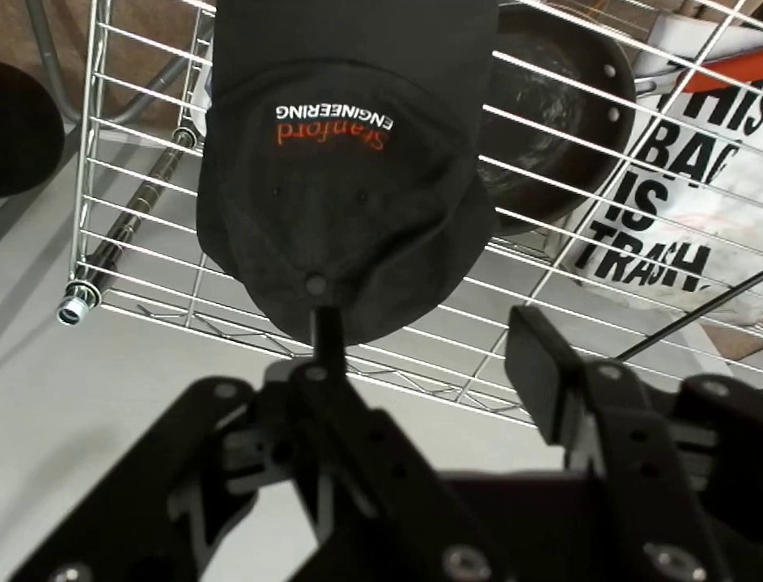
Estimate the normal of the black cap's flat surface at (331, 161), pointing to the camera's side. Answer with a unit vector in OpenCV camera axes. x=0.04, y=0.45, z=-0.89
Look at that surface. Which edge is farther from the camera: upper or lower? Lower
